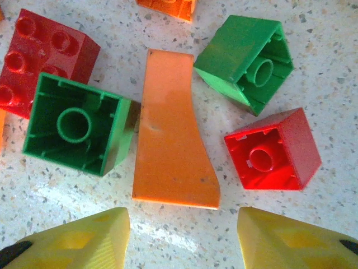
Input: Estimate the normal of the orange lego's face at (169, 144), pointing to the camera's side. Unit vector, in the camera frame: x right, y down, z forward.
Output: [0.04, 0.06, -1.00]
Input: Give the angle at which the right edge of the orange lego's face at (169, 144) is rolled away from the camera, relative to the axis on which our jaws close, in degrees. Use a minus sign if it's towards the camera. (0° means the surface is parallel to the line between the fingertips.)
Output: 3
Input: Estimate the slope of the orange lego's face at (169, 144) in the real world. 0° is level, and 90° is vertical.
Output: 3°.
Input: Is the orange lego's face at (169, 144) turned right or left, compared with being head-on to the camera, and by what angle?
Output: 0°.
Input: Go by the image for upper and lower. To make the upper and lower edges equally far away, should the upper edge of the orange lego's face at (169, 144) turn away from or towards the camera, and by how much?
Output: Turn it 6° away from the camera.
